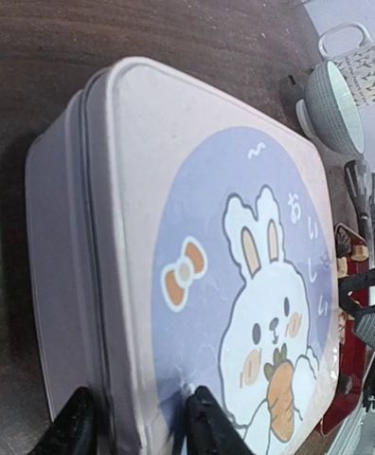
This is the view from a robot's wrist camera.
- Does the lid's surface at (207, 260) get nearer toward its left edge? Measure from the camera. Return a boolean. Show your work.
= Normal (right, down, forward): (0.75, -0.12, -0.65)
Result: true
